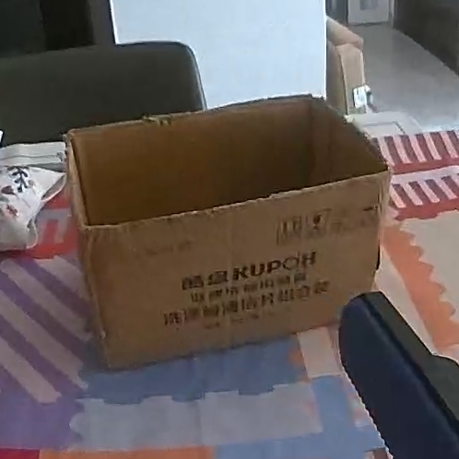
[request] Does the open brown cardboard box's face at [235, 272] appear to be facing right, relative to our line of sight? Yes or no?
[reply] yes
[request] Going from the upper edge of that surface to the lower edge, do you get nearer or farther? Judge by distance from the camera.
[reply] farther
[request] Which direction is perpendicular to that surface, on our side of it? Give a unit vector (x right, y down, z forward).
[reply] x=0.27, y=0.60, z=-0.75
